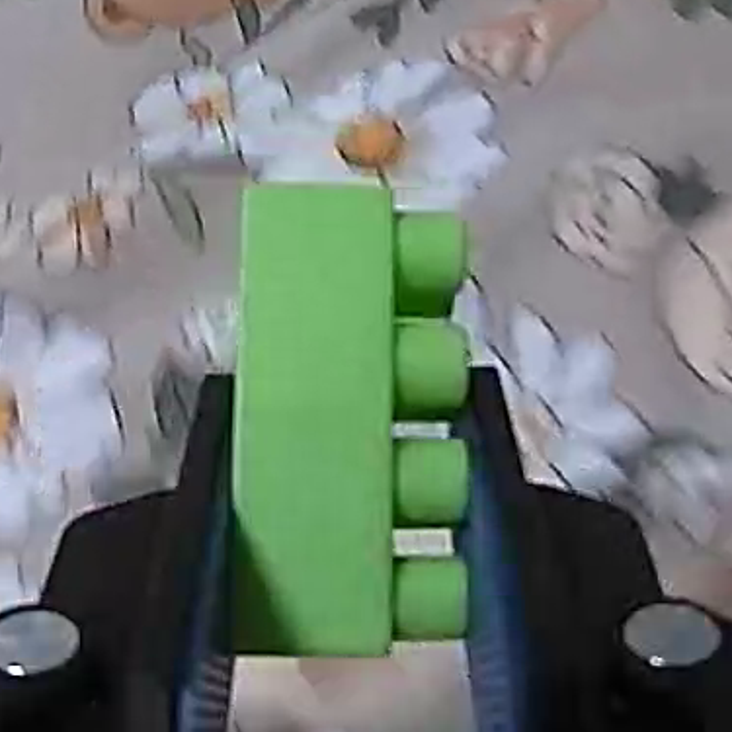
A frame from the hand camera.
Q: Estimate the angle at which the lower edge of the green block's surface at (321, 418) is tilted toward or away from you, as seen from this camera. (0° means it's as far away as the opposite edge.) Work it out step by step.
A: Normal (right, down, forward): x=0.03, y=-0.18, z=-0.98
Result: Toward by 8 degrees.
